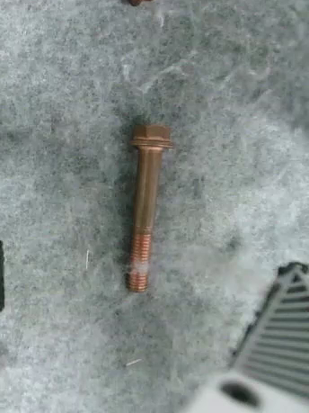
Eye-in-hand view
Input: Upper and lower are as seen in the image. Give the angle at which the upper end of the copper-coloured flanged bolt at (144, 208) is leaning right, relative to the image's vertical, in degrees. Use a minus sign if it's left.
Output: 6
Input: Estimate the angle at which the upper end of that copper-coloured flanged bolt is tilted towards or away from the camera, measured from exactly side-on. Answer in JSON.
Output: {"direction": "towards", "degrees": 7}
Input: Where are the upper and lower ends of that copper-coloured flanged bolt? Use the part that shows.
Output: (153, 125) and (136, 292)
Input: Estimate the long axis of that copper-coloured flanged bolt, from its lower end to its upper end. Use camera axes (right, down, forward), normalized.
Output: x=0.10, y=-0.99, z=-0.10
